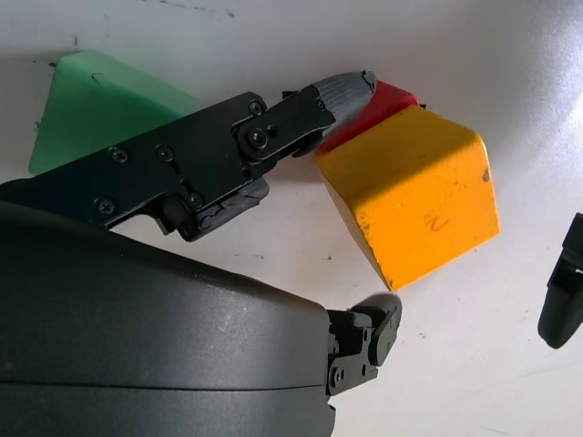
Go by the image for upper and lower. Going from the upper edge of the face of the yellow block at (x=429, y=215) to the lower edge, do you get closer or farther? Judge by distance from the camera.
Farther
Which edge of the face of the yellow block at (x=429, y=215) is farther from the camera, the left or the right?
Right
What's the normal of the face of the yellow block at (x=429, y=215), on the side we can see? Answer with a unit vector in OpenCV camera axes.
[0.20, 0.48, -0.86]
